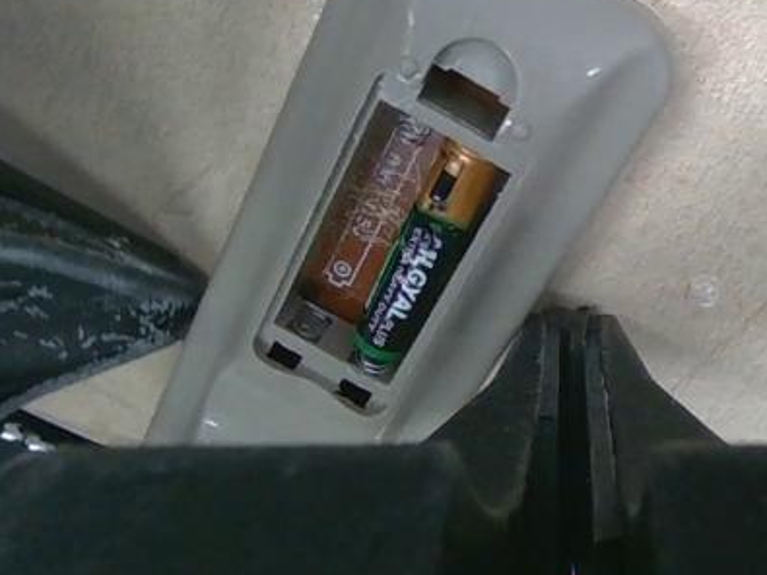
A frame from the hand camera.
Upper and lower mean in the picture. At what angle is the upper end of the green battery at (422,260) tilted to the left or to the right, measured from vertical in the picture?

26° right

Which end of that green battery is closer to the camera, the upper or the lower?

Upper

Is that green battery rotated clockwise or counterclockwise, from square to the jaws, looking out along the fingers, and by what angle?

28° CW

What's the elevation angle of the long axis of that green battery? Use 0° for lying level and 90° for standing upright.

1°

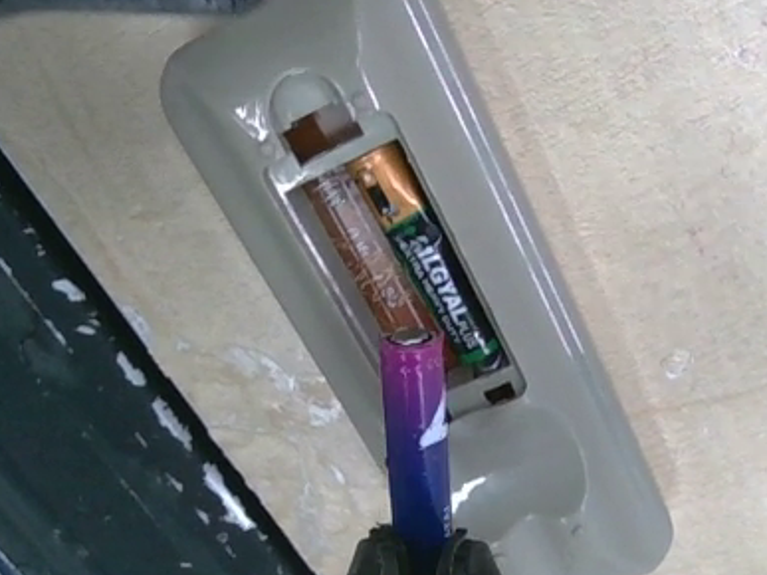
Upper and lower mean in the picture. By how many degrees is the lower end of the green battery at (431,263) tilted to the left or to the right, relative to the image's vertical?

28° right

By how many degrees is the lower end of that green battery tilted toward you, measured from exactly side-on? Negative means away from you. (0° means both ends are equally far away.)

-15

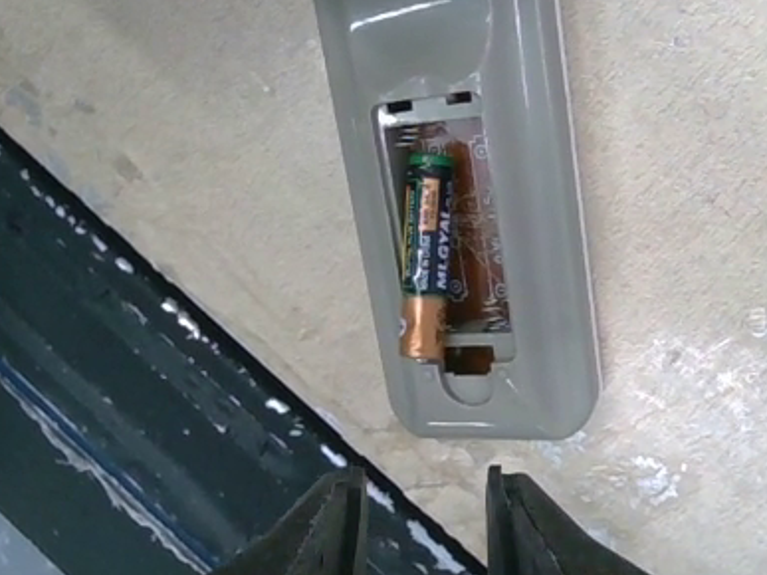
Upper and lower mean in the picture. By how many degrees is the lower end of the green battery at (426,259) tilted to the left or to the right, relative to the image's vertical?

2° left

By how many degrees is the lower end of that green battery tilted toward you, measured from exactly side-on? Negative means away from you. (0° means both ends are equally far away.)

-9

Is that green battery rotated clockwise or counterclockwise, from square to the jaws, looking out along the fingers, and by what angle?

2° CW

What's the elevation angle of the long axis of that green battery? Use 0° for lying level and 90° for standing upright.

6°

